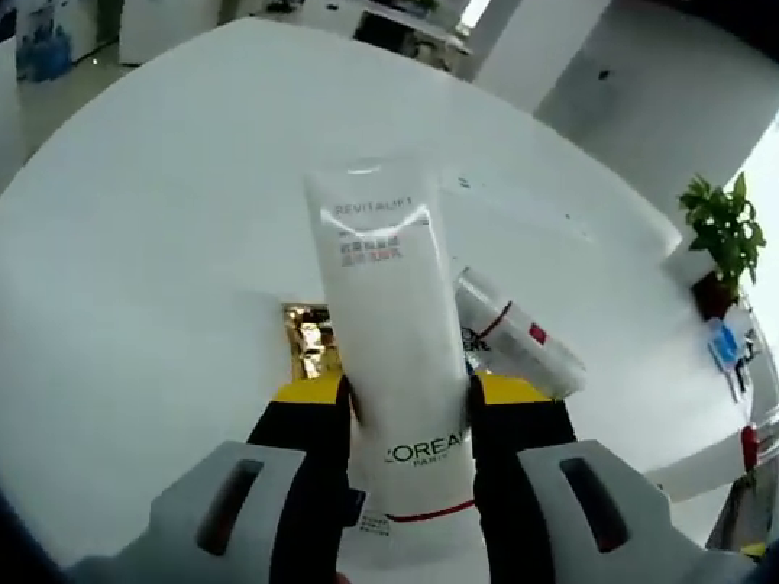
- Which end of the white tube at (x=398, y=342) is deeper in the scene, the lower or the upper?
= the lower end
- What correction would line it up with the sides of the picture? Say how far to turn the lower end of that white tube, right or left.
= turn it left by 11 deg
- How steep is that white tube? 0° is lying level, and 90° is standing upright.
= 32 deg
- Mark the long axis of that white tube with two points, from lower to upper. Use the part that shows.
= (x=434, y=518) and (x=366, y=162)
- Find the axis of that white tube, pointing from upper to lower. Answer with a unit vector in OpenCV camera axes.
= x=0.18, y=0.98, z=0.12
